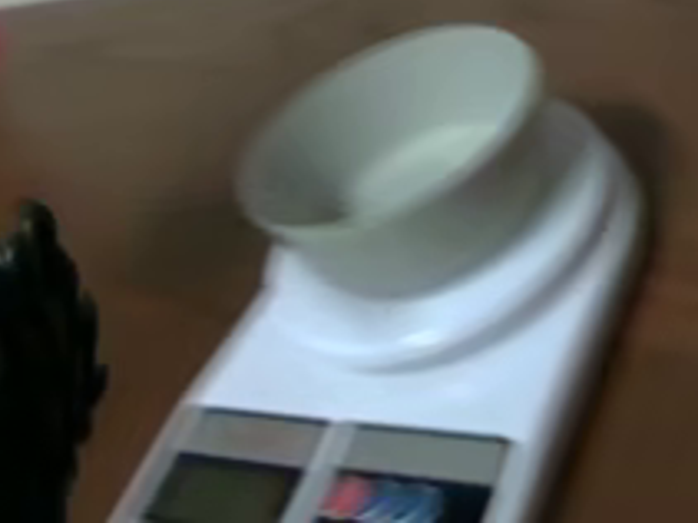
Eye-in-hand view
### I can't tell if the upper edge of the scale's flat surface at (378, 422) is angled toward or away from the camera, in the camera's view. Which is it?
away

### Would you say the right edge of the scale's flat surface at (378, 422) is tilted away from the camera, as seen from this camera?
no

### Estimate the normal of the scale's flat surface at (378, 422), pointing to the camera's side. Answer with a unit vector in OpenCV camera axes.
[-0.48, -0.64, -0.60]

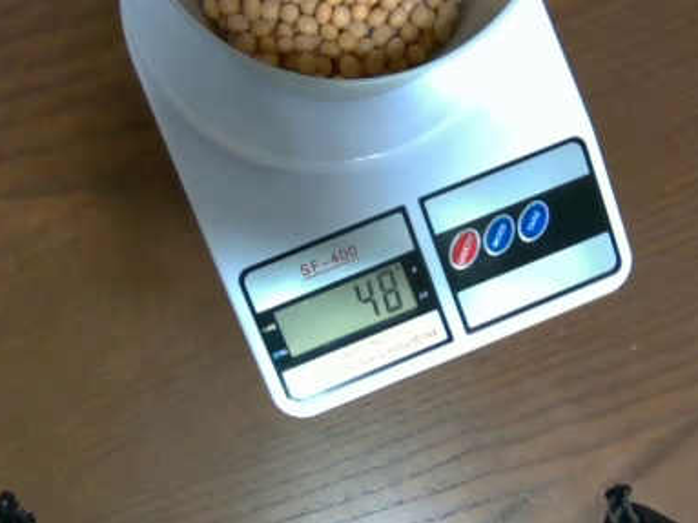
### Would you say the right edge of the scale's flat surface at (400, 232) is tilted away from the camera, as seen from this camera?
yes

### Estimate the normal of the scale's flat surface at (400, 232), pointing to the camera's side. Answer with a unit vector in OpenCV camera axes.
[0.12, -0.02, -0.99]

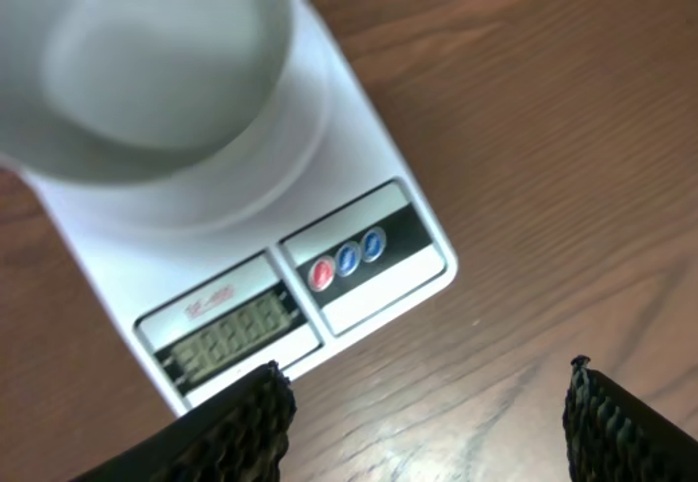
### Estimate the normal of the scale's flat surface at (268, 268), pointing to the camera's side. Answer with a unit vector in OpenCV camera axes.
[0.01, -0.02, -1.00]

